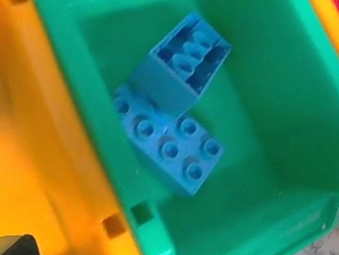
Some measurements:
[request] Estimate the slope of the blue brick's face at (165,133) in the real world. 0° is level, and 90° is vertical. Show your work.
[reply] Normal (right, down, forward): (0.29, -0.08, -0.96)
Up: (0.33, -0.22, -0.92)
Result: 9 degrees
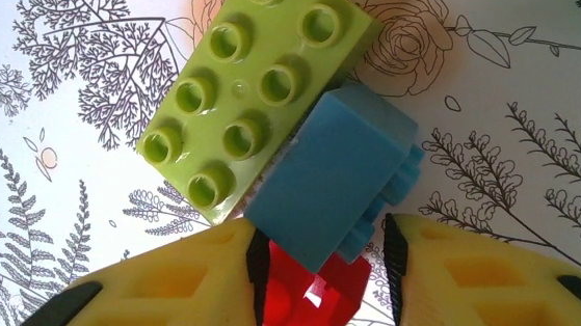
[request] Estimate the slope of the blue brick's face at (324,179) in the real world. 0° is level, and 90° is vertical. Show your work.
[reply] Normal (right, down, forward): (-0.29, 0.23, -0.93)
Up: (-0.36, 0.24, -0.90)
Result: 5 degrees
